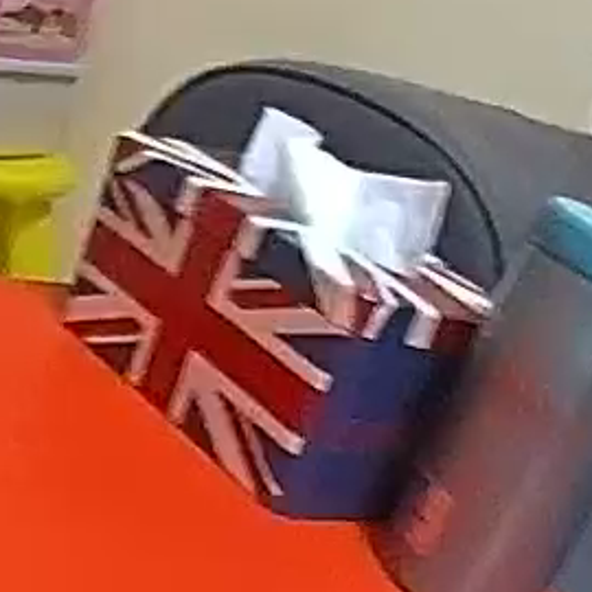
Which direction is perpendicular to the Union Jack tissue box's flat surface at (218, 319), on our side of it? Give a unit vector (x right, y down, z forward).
x=-0.71, y=-0.09, z=-0.70
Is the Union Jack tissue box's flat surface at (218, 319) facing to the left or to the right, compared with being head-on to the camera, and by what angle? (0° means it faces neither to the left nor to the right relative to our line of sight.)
left by 49°
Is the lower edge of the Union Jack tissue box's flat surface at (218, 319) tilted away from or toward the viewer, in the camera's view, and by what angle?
toward by 6°
